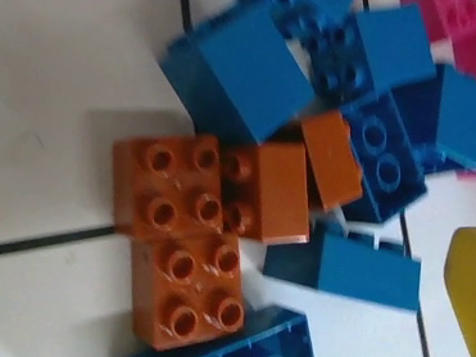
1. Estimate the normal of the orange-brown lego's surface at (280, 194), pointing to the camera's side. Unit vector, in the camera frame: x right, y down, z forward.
(0.52, -0.04, -0.85)
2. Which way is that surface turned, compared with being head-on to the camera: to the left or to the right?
To the right
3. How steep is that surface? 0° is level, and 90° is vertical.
2°
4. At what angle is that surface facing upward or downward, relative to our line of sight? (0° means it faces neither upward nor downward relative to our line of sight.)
Upward by 1°
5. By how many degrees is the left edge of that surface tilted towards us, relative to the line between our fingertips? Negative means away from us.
27
